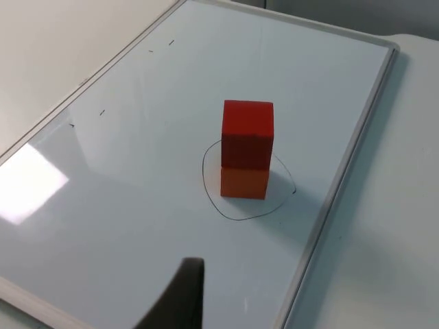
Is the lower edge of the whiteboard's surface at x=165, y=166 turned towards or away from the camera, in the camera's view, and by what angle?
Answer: 42° towards.
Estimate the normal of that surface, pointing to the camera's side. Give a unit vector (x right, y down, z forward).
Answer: (-0.01, -0.67, -0.74)
